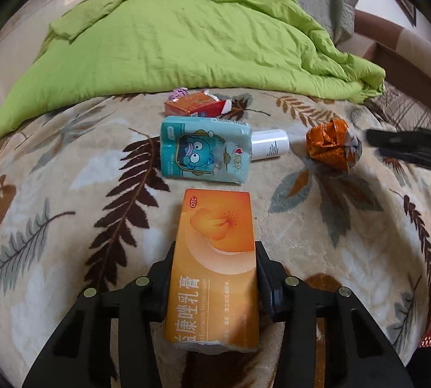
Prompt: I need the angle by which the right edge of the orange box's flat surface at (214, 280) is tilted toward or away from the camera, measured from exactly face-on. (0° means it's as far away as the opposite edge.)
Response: away from the camera by 3°

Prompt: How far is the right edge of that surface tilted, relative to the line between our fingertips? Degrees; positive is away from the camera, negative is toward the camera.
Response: 3

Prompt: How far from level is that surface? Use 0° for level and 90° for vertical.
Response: 4°

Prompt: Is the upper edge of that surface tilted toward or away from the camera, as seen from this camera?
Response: away from the camera

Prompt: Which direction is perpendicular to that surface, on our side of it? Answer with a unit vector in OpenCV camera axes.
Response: (0.06, -0.68, -0.73)

